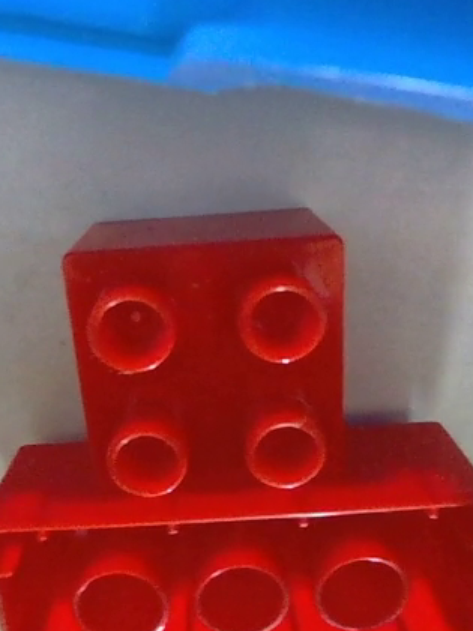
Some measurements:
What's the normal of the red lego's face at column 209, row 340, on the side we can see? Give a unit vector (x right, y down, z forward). (0.06, 0.30, -0.95)
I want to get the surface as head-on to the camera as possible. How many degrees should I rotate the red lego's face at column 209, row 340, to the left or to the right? turn it 1 deg left
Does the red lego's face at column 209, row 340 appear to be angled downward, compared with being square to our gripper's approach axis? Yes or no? no
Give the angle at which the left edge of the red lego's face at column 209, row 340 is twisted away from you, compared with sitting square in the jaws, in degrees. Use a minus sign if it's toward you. -2
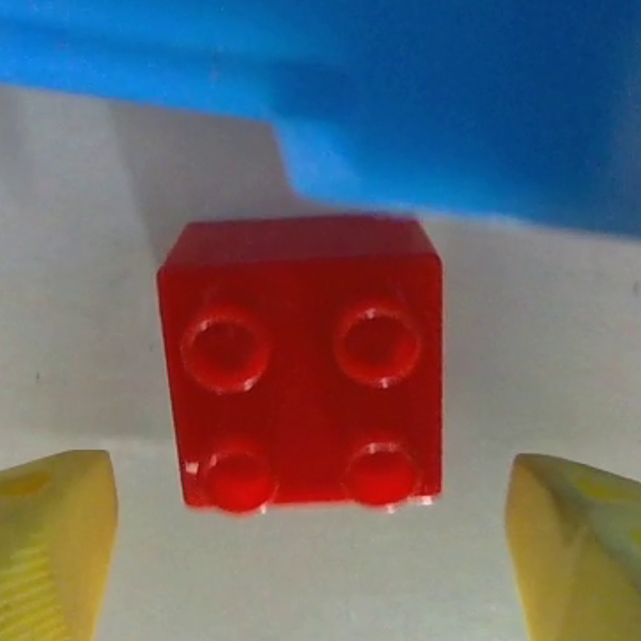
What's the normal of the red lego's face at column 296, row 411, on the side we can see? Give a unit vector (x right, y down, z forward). (0.00, 0.28, -0.96)
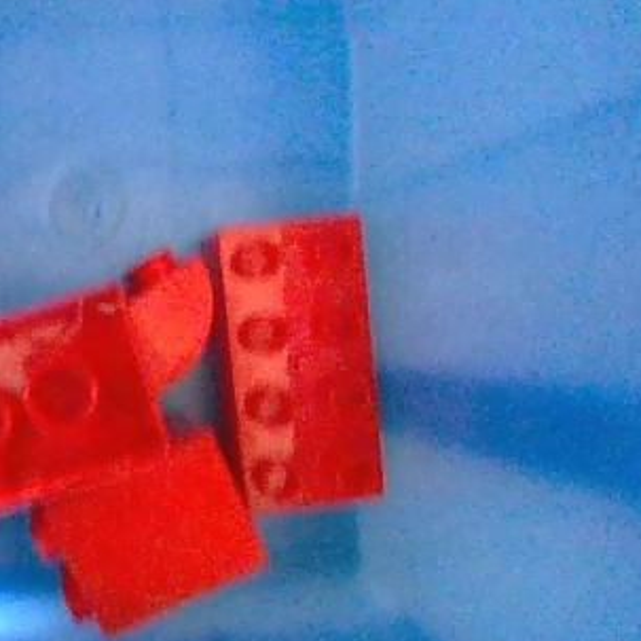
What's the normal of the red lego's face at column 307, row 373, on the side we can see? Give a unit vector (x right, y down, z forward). (0.37, -0.08, -0.92)
